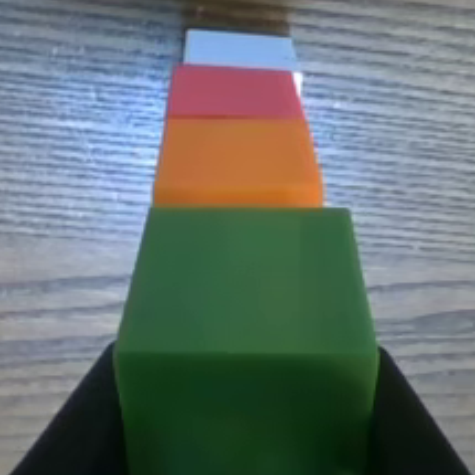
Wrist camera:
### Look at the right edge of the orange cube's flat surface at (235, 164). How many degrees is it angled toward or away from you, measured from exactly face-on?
Toward by 3 deg

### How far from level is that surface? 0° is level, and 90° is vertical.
85 deg

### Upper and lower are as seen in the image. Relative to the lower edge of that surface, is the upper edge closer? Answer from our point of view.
No

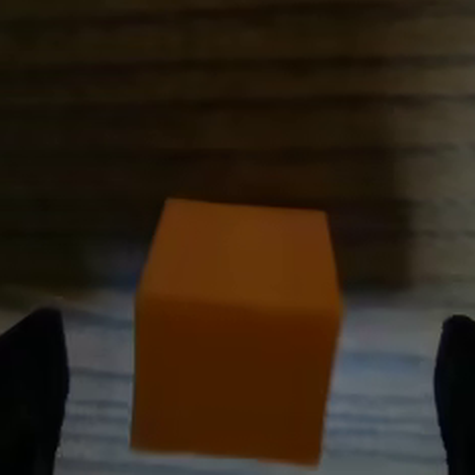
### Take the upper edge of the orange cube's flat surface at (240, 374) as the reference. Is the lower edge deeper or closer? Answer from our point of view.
Deeper

